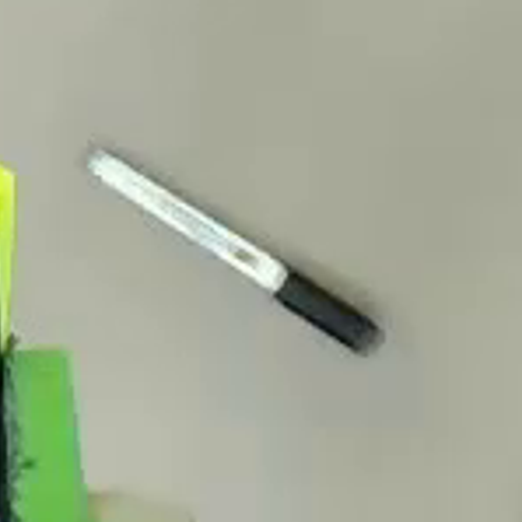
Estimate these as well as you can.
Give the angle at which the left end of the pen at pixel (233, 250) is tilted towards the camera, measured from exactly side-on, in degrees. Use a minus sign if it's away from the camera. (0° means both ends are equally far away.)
10
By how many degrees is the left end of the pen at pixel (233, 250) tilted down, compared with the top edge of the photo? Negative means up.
-33
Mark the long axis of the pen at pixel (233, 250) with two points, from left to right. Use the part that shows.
(89, 156) and (378, 344)
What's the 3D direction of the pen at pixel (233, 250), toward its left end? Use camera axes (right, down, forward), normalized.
x=-0.82, y=-0.54, z=-0.19
